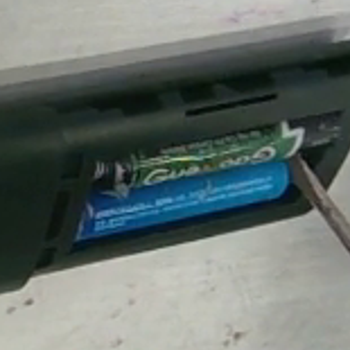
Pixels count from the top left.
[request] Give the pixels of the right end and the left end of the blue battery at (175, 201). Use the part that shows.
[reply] (289, 177) and (71, 223)
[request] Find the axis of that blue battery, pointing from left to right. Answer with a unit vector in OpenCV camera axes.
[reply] [0.77, -0.18, 0.61]
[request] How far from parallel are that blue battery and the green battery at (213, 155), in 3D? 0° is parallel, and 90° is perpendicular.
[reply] 1 degree
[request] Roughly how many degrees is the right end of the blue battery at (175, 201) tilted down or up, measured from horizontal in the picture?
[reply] up by 12 degrees
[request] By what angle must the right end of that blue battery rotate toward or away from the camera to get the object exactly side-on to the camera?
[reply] turn it toward the camera by 38 degrees
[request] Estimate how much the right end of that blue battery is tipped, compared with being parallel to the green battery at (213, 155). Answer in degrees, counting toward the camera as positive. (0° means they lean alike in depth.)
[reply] 0
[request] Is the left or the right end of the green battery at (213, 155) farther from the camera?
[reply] right
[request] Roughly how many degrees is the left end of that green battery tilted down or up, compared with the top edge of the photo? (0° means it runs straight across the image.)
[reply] down by 12 degrees
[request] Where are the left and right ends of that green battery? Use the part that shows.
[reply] (95, 180) and (343, 127)
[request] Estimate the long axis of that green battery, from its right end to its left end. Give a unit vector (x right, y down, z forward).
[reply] [-0.76, 0.19, -0.62]
